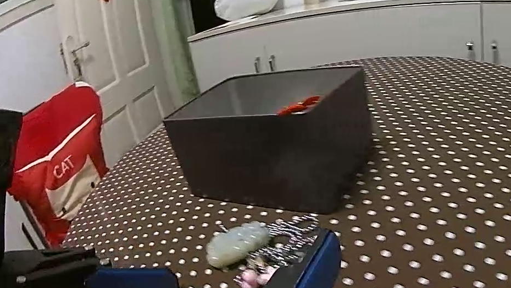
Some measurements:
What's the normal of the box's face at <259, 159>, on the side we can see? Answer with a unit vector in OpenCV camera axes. [-0.56, 0.48, -0.67]
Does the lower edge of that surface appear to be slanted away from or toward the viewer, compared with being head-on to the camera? Away
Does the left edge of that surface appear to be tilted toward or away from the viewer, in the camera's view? Away
